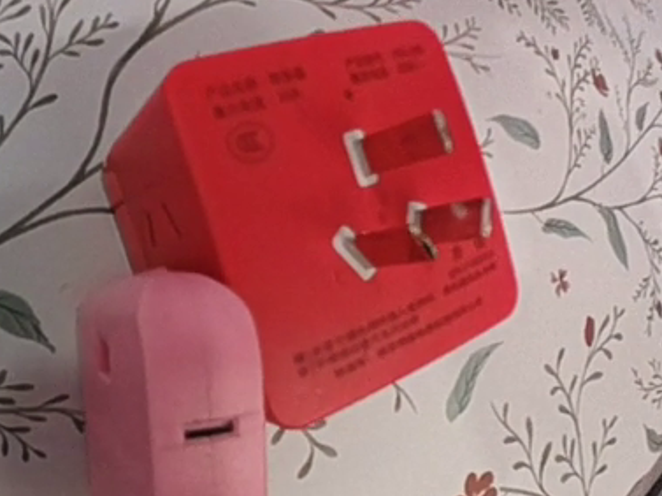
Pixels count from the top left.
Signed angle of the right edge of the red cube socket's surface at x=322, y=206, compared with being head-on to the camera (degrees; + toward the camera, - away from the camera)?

-31

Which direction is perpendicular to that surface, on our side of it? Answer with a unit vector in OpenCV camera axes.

x=0.53, y=-0.08, z=-0.84

